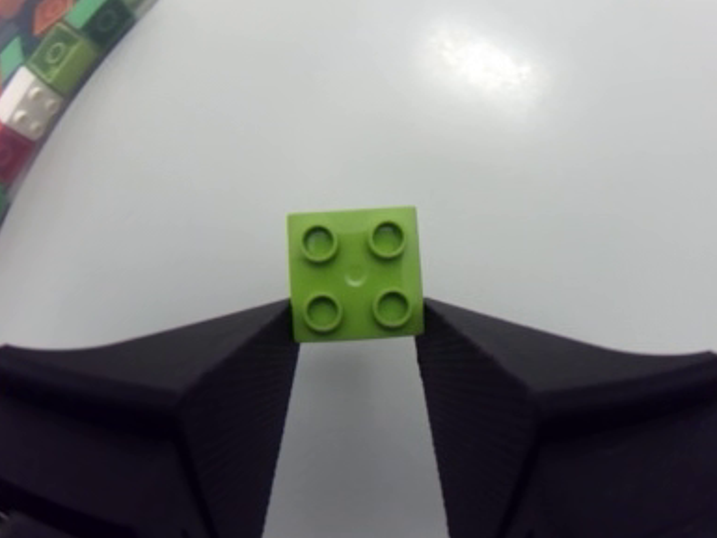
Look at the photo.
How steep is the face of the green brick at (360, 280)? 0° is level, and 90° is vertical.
5 deg
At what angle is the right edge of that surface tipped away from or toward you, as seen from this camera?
away by 1 deg
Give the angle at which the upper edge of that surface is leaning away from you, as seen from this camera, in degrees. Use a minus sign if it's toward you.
2
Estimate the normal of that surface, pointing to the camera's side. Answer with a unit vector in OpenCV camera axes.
[0.01, -0.06, -1.00]
